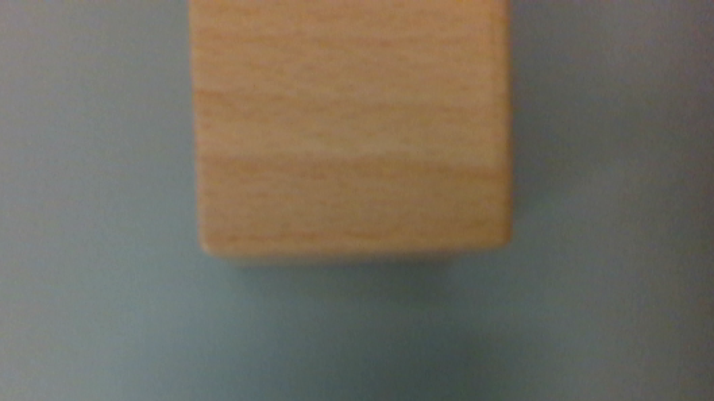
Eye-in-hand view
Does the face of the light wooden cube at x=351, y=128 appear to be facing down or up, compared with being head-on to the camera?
Up.
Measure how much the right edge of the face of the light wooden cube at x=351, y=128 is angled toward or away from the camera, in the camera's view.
Away by 3°.
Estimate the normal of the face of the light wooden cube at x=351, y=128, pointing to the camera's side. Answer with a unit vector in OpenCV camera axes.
x=0.06, y=-0.09, z=-0.99
